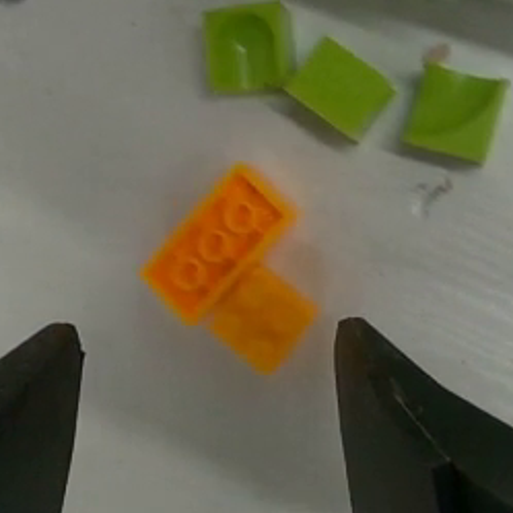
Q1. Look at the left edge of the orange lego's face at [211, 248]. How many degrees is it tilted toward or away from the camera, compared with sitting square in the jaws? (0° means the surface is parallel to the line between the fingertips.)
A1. Away by 16 degrees

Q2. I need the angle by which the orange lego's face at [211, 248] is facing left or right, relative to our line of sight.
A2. Left by 18 degrees

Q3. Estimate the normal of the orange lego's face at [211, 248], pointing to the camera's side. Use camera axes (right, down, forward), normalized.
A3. (-0.26, -0.01, -0.97)

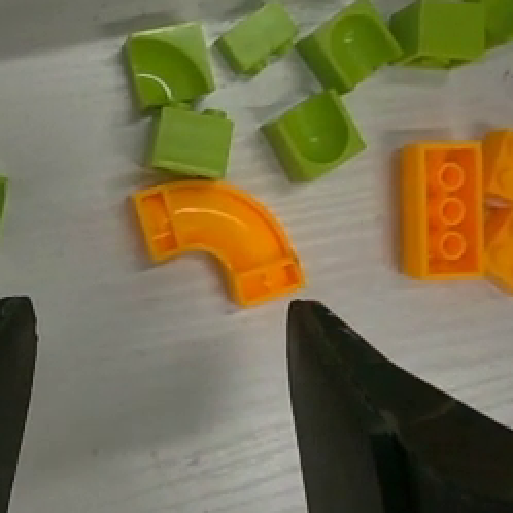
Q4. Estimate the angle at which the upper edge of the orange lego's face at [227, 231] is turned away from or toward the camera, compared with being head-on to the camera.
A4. Toward by 2 degrees

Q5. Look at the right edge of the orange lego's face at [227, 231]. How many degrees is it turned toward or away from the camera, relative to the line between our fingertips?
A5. Away by 12 degrees

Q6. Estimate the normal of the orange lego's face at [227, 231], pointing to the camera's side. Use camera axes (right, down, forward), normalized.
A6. (0.28, 0.06, -0.96)

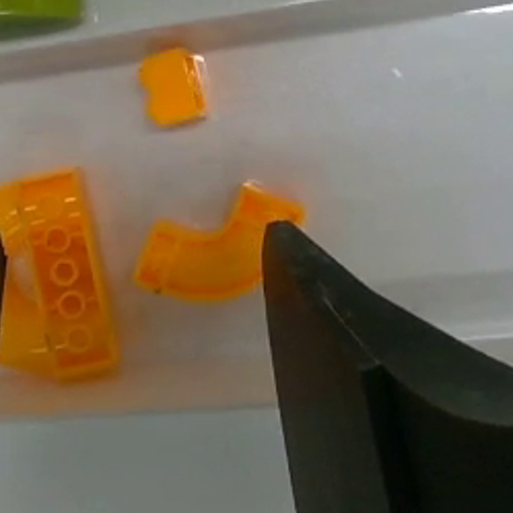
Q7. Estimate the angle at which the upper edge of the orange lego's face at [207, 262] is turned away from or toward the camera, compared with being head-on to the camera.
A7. Toward by 16 degrees

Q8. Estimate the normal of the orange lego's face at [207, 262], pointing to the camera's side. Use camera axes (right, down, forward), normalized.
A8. (-0.01, 0.26, -0.96)

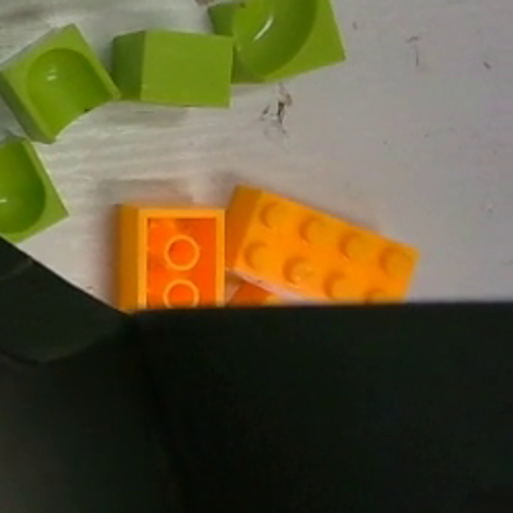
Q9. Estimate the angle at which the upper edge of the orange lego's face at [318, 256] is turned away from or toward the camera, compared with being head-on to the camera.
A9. Toward by 9 degrees

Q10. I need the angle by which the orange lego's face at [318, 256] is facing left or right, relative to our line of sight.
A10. Right by 31 degrees

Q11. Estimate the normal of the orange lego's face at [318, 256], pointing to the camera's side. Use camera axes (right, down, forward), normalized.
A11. (0.46, 0.15, -0.88)

